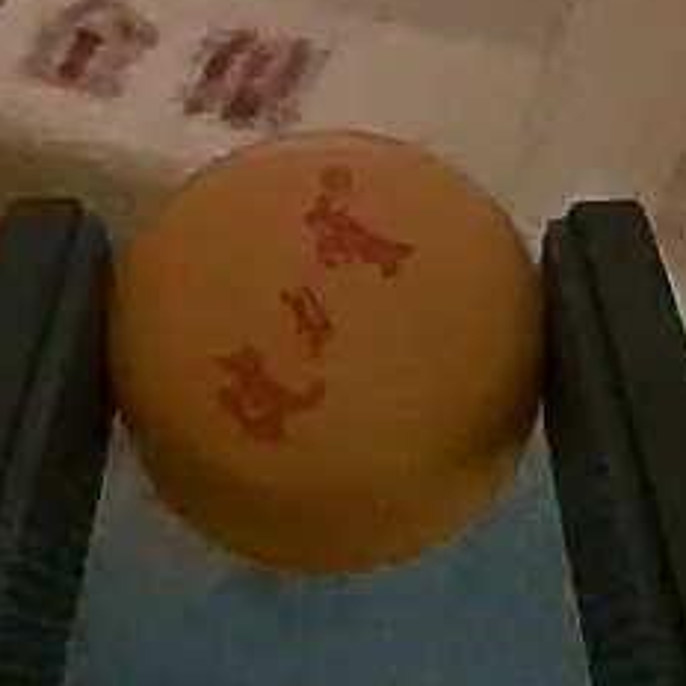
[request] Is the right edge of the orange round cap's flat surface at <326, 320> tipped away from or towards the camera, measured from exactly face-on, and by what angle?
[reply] 2 deg away from the camera
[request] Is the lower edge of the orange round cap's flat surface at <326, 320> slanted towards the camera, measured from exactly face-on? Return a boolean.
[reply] True
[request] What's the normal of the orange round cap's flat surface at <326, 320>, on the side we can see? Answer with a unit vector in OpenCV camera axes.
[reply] x=0.04, y=-0.45, z=-0.89
